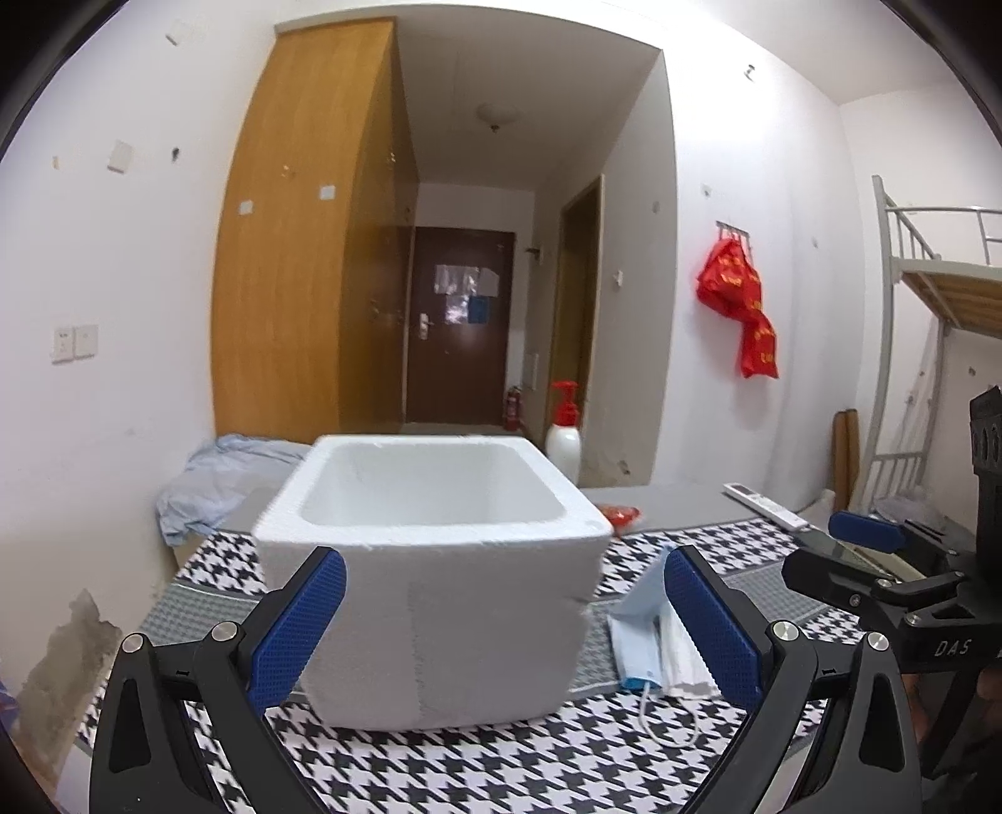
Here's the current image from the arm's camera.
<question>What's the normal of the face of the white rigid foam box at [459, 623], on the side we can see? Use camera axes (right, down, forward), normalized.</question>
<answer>(0.23, 0.20, -0.95)</answer>
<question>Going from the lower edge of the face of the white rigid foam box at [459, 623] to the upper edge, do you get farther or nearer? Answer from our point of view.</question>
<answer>nearer</answer>
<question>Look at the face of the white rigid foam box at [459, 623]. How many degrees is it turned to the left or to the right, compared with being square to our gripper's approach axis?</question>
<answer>to the right by 13°</answer>
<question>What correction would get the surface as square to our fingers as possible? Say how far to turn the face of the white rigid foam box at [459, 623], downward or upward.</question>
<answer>turn it upward by 1°</answer>
